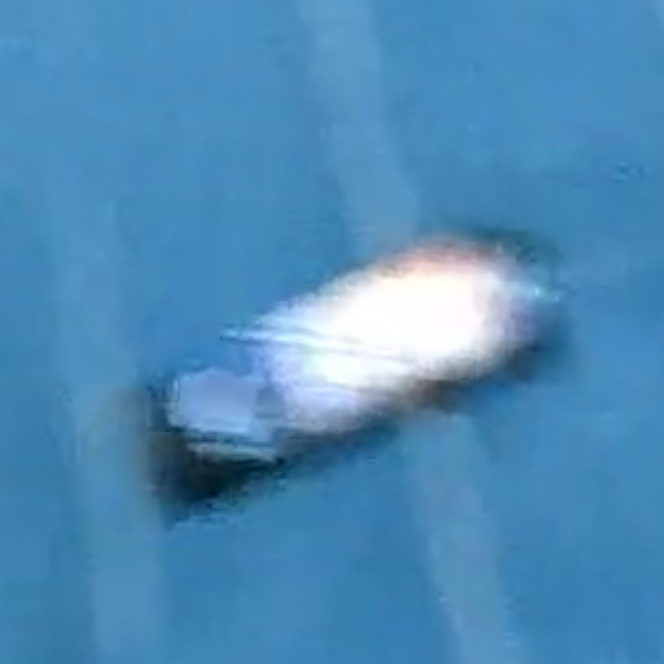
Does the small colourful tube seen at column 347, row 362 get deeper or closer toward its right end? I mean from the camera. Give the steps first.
Ends: right column 546, row 274; left column 151, row 457
Axis, left to right (right, down, forward): (0.87, -0.39, -0.32)
Result: closer

